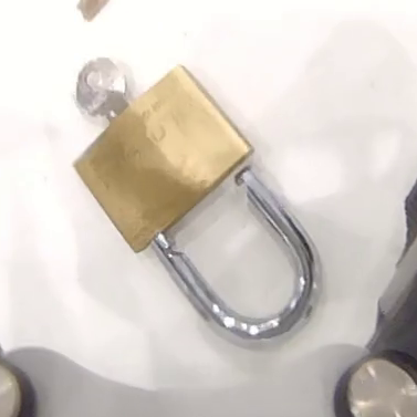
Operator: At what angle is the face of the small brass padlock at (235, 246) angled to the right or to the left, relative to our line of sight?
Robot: left by 12°
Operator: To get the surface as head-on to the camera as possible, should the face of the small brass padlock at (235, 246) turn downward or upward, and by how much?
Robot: turn it up by 9°
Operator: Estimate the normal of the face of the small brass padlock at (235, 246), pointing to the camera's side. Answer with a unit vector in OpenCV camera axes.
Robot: [-0.26, 0.08, -0.96]
